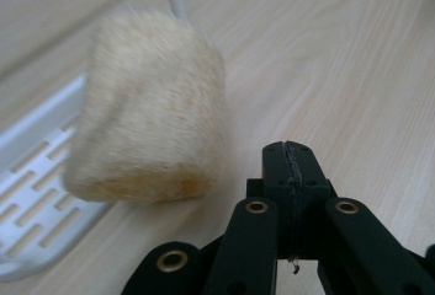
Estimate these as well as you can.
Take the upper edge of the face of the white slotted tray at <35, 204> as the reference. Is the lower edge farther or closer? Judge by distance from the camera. Closer.
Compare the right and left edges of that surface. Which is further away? Left.
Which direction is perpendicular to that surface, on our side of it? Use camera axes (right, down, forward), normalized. x=-0.10, y=-0.44, z=-0.89
